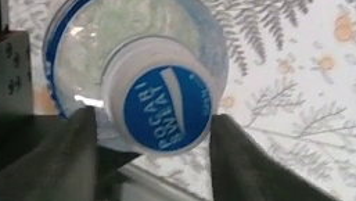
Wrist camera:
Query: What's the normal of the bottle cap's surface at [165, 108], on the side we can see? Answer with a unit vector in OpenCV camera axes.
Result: [0.20, 0.28, -0.94]
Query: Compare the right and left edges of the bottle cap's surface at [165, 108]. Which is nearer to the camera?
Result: Left
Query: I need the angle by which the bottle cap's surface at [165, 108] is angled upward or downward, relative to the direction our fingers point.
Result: Up by 38°
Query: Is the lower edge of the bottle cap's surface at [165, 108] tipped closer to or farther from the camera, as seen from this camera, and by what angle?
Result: Farther by 18°
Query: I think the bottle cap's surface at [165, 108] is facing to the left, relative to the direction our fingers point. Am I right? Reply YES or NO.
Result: NO
